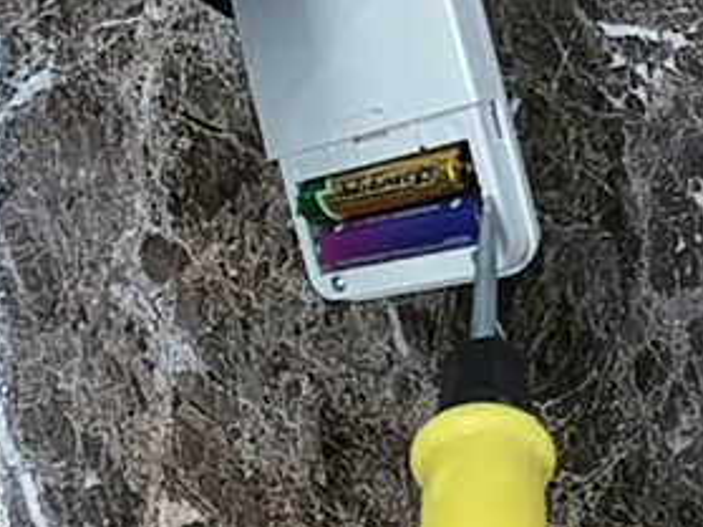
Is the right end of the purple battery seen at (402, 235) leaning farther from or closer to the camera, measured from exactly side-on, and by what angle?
closer by 32 degrees
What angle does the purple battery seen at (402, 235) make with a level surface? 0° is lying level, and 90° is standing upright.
42 degrees
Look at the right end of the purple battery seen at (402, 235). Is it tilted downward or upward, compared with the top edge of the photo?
up
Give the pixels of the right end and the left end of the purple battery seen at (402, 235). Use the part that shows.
(484, 217) and (319, 253)
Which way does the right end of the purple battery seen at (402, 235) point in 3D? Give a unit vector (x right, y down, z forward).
x=0.80, y=-0.16, z=-0.58
